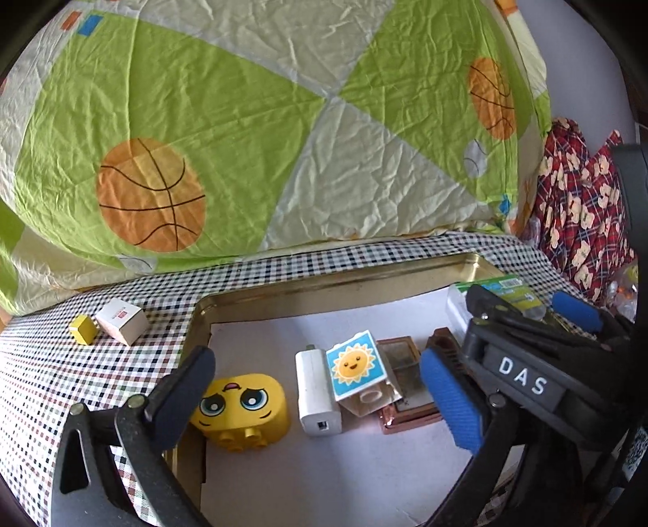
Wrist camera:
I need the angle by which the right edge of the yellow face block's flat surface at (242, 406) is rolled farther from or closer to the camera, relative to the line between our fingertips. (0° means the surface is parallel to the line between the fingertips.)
4° closer to the camera
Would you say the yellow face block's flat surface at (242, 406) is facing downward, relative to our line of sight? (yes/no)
no
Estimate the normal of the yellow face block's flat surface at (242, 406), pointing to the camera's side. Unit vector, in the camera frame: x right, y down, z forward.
(-0.03, -0.87, -0.49)
